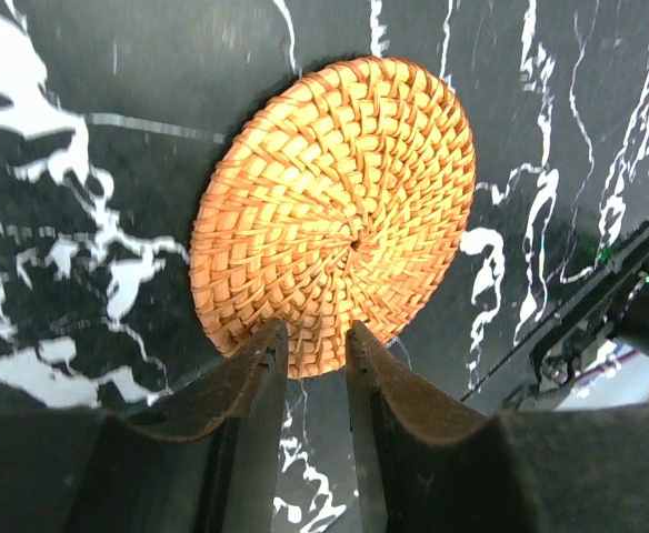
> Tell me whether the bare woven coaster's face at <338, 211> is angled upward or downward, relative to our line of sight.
down
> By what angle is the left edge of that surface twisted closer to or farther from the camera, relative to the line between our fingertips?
32 degrees closer
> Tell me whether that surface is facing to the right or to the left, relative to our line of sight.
right
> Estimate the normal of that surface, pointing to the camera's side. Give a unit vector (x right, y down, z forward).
x=0.54, y=0.44, z=-0.72
